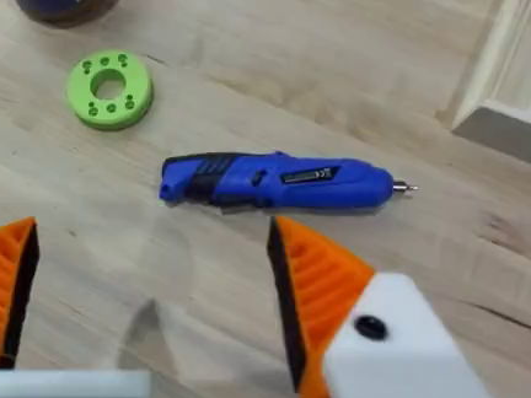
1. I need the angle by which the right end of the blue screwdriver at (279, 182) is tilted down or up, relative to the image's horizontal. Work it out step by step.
Ends: right (417, 190); left (161, 175)
Result: 3° down.
